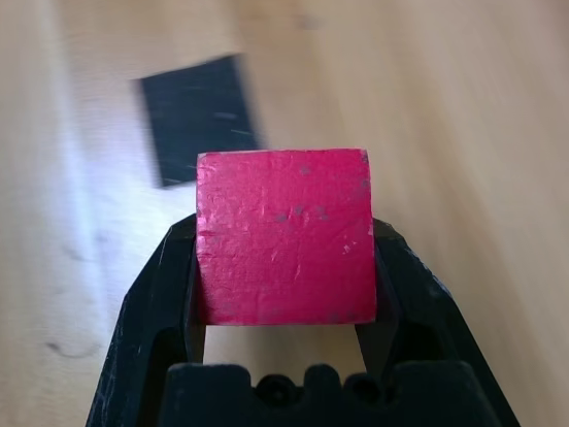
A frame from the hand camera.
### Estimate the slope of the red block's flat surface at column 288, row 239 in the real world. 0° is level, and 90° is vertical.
3°

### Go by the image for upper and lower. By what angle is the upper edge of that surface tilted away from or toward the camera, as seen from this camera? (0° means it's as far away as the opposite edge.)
3° away

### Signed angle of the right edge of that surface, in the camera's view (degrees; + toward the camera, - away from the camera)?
-5

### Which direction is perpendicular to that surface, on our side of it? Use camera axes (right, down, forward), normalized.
[0.08, -0.11, -0.99]

